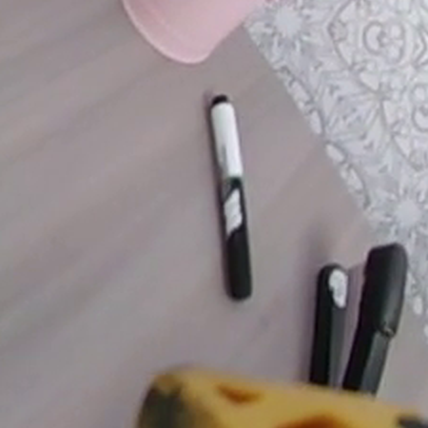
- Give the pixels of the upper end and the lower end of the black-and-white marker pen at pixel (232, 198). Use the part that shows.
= (220, 95) and (239, 300)
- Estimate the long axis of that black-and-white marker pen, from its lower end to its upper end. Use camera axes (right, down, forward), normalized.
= [-0.10, -0.90, 0.41]
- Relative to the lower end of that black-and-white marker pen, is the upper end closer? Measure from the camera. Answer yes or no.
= No
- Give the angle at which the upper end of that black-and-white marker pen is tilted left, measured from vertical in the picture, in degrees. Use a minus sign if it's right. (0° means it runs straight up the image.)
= 5
